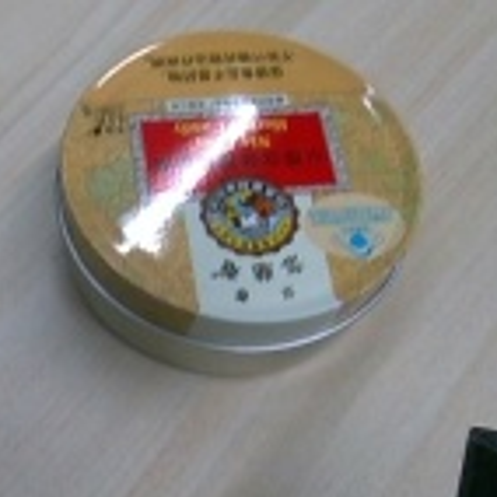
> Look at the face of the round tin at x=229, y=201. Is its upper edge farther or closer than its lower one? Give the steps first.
Normal (right, down, forward): x=0.20, y=-0.56, z=-0.81
Result: farther
